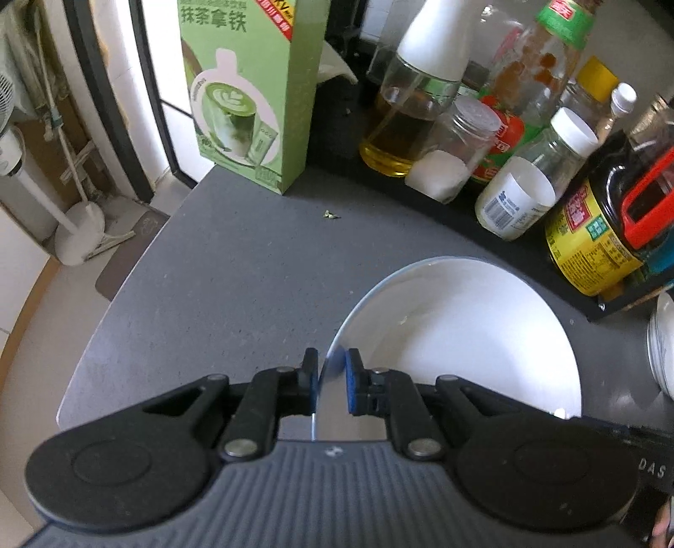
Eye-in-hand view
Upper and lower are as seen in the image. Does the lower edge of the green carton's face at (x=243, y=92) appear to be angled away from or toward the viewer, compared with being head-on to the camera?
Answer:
away from the viewer
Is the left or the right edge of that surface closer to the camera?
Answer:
the right edge
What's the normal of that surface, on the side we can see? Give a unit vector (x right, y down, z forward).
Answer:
(-0.47, 0.77, -0.44)
